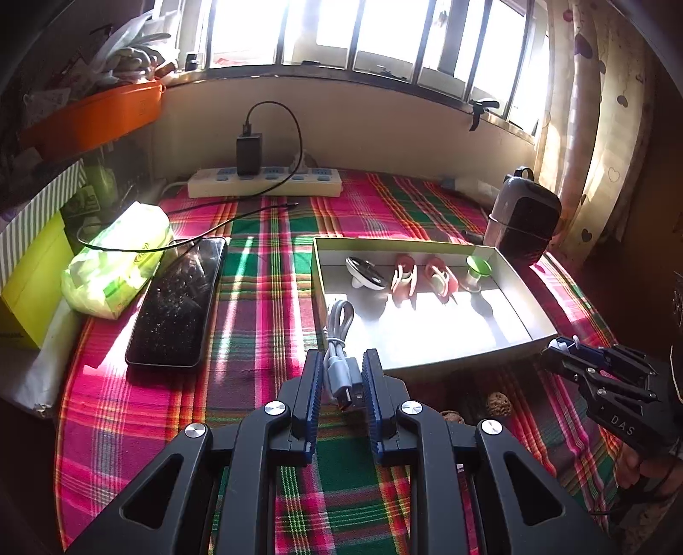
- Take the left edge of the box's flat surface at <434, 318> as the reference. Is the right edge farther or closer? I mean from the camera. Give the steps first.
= Normal (right, down, forward): (0.15, -0.72, -0.68)
Result: Farther.
